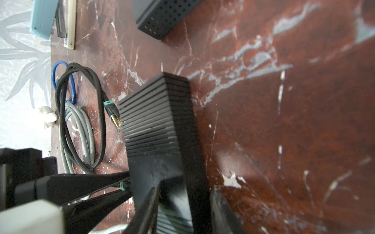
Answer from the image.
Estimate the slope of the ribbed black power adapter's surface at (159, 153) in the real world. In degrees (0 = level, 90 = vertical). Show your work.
Normal (right, down, forward): [-0.58, 0.04, -0.82]
Up: [-0.59, 0.03, -0.81]
Result: 1°
